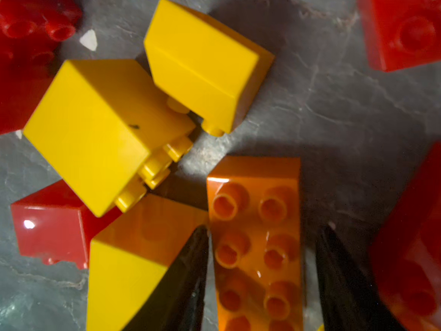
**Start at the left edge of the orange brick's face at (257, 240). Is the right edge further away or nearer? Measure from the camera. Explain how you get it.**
Normal (right, down, forward): x=-0.29, y=0.33, z=-0.90
Result: nearer

